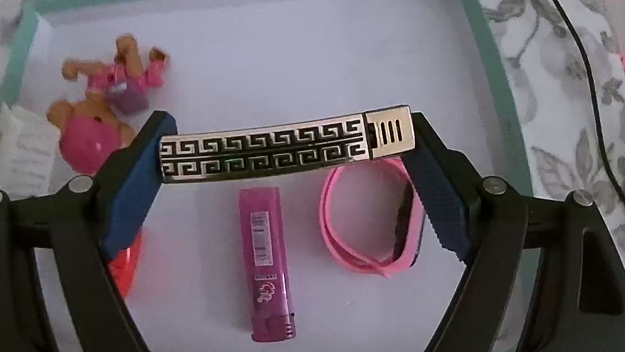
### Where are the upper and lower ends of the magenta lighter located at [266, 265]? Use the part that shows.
[256, 187] and [277, 342]

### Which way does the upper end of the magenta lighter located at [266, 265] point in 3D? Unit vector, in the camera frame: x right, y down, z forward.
(-0.15, -0.99, 0.08)

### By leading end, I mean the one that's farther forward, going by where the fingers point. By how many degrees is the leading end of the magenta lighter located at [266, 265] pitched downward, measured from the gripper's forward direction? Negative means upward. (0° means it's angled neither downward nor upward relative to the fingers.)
-44

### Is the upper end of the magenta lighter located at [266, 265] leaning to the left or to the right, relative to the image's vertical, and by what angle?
left by 8 degrees

